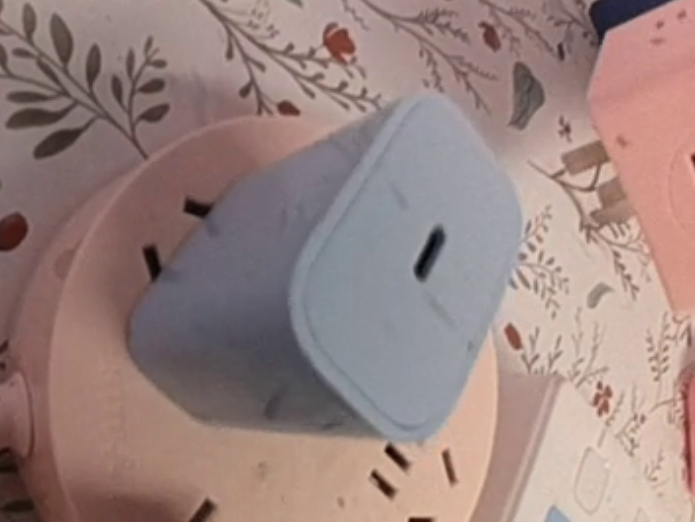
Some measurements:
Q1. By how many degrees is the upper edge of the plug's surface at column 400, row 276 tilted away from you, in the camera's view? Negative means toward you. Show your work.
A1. Normal (right, down, forward): (0.62, -0.17, -0.76)
Result: 12

